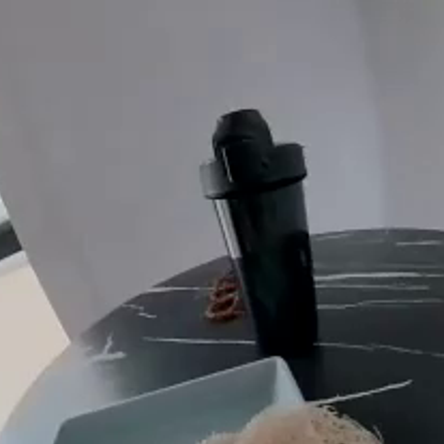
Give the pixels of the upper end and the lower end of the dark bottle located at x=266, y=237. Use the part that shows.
x=232, y=112 and x=293, y=354
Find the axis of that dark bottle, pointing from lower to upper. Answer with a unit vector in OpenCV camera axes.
(-0.29, -0.92, -0.24)
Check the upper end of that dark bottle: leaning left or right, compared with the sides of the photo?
left
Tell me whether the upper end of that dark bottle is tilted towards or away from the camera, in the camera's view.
towards
